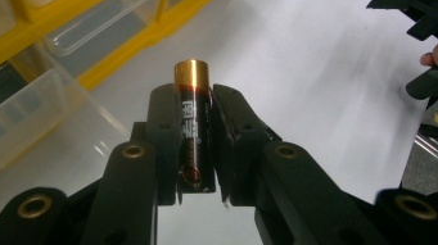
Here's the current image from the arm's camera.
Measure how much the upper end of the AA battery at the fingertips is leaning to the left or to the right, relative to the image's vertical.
2 degrees to the left
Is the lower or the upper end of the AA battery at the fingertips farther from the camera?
the upper end
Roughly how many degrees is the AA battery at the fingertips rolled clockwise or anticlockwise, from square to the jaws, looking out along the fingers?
0 degrees
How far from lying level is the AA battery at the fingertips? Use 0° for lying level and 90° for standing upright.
8 degrees
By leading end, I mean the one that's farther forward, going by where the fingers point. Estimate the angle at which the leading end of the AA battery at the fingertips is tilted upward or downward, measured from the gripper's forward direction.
56 degrees upward
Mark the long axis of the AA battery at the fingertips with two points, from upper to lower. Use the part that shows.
(194, 60) and (197, 193)
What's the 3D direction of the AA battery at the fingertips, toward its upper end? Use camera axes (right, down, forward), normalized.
[-0.04, -0.98, 0.17]
